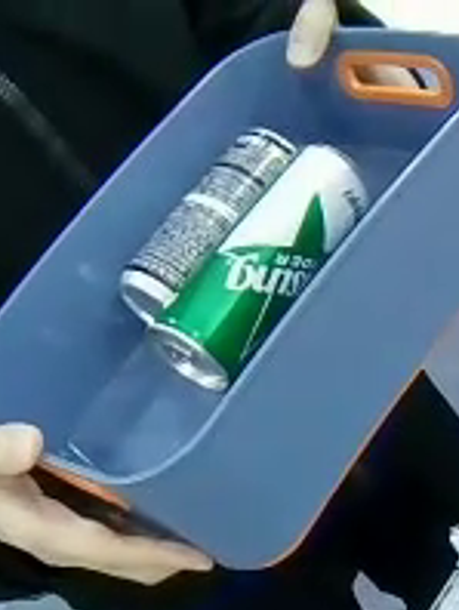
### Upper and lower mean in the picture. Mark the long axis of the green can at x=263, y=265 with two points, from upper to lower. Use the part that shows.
x=350, y=161 and x=181, y=373

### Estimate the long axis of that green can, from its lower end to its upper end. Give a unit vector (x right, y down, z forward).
[0.57, -0.75, 0.34]

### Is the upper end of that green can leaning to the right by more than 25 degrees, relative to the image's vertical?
yes

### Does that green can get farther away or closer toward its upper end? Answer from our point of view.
farther away

